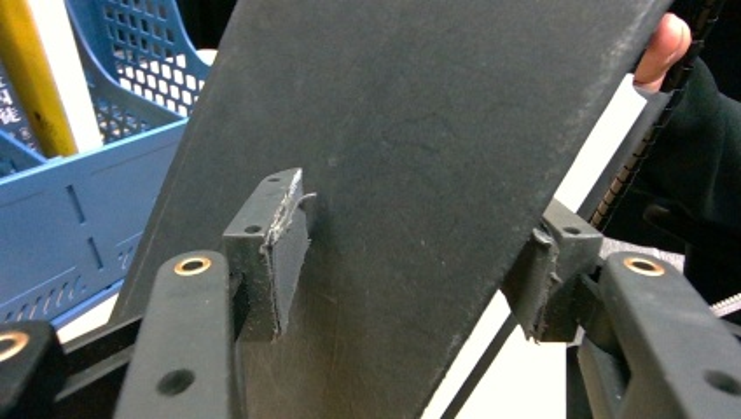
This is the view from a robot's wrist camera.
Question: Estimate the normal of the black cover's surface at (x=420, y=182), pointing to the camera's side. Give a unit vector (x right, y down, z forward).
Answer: x=-0.61, y=-0.11, z=-0.78

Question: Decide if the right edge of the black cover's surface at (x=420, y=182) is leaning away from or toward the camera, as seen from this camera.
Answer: Toward.

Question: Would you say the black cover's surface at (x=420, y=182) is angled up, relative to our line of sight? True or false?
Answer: True.

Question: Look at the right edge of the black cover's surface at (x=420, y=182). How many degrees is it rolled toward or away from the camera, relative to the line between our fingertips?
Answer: 38° toward.

